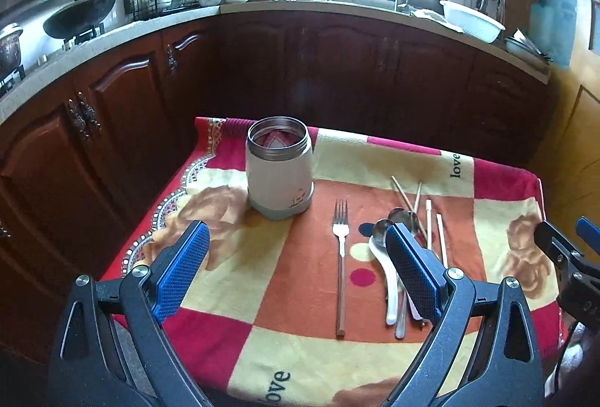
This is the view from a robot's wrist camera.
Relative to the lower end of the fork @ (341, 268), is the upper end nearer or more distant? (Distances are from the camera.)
More distant
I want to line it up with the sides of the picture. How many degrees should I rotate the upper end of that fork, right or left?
0°
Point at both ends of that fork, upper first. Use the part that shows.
(340, 199) and (340, 336)
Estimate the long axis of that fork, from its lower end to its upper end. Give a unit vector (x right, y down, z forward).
x=0.09, y=-0.74, z=0.66
